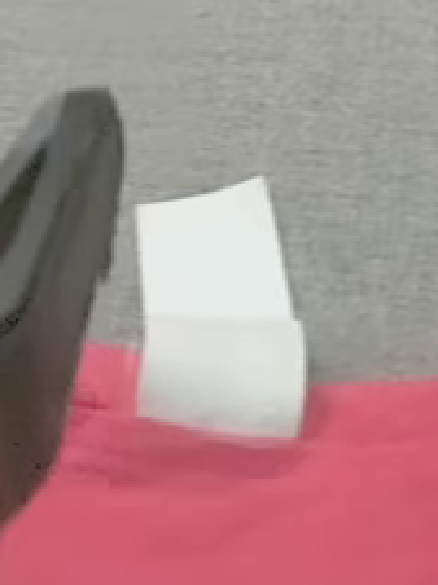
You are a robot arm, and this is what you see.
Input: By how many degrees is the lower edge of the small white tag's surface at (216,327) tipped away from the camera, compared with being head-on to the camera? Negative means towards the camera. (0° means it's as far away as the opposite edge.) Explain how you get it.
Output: Normal (right, down, forward): x=-0.06, y=-0.73, z=-0.69
Result: -45
